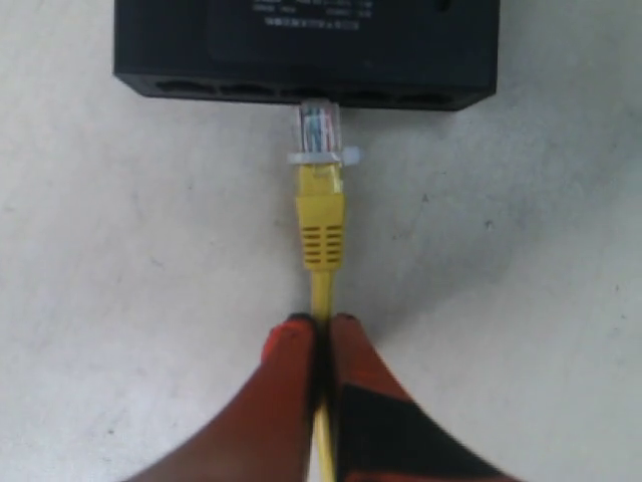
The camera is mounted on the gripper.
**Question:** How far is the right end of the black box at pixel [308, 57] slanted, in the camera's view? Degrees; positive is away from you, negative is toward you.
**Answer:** 3

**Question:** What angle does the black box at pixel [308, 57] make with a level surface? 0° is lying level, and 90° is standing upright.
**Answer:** 0°

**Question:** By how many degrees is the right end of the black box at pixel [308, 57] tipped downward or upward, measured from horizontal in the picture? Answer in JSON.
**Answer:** {"direction": "down", "degrees": 1}

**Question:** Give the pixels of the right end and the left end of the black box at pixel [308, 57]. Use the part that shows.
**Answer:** [499, 60] and [112, 52]

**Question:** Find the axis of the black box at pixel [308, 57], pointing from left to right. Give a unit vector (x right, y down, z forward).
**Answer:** x=1.00, y=0.00, z=0.07

